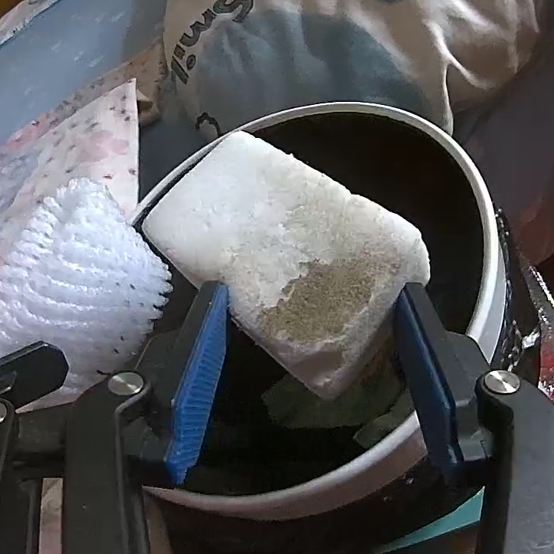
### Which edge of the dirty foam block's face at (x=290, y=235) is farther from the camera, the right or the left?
The left edge.

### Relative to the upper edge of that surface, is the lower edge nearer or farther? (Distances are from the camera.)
Nearer.

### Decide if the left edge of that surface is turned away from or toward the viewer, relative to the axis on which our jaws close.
Away from the viewer.

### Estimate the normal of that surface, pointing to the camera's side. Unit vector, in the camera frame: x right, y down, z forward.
[-0.34, -0.44, -0.83]

